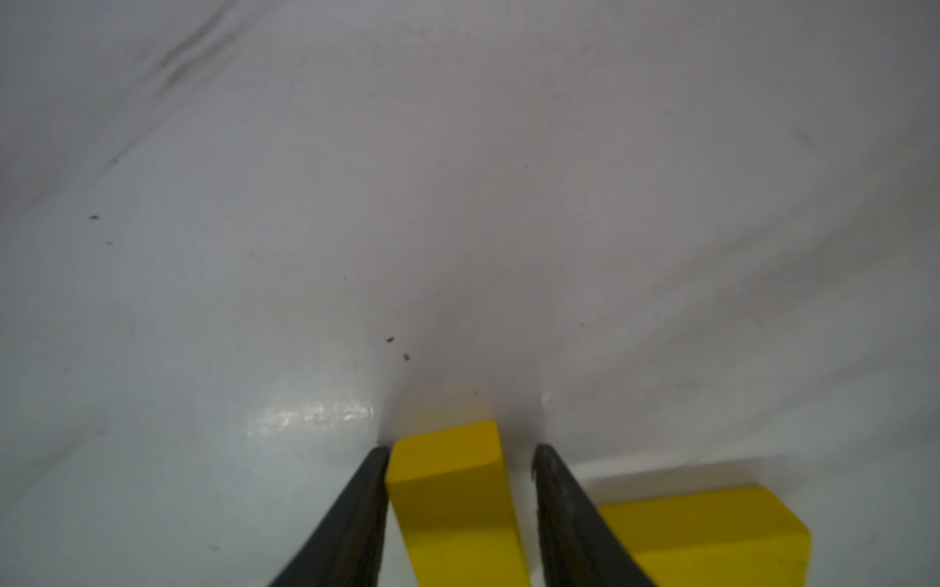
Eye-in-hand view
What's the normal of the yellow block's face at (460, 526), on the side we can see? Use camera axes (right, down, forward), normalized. x=0.05, y=0.24, z=-0.97
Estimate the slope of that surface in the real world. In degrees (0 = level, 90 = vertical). 4°
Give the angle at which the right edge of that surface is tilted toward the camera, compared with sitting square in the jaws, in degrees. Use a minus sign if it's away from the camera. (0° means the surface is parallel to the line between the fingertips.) -1
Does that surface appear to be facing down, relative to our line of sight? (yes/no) yes
